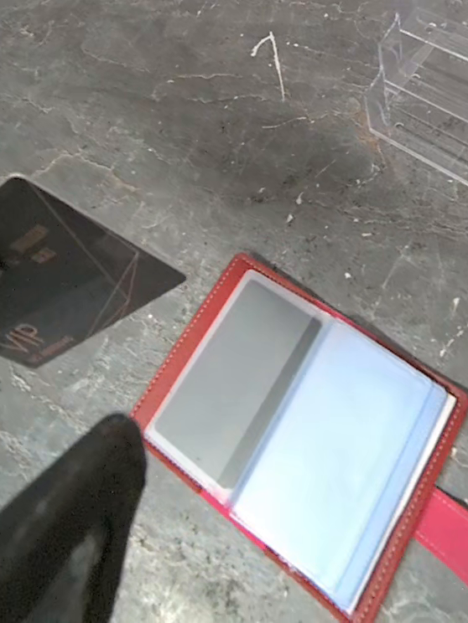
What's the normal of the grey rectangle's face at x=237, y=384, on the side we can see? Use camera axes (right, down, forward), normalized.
[-0.42, -0.29, -0.86]

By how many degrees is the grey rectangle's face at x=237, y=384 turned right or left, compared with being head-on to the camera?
left by 25 degrees

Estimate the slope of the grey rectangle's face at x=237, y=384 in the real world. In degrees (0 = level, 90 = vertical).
1 degree

